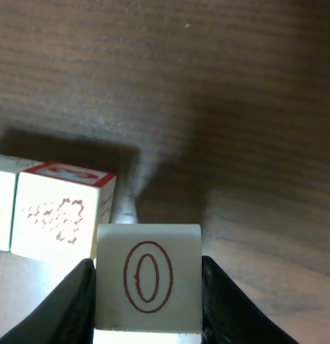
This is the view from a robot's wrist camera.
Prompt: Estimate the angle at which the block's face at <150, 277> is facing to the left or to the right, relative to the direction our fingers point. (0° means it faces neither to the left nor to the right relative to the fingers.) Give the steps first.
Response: Normal (right, down, forward): (0.04, -0.27, -0.96)
Fingers: (-0.06, -0.42, 0.91)
Result: 2 degrees to the left

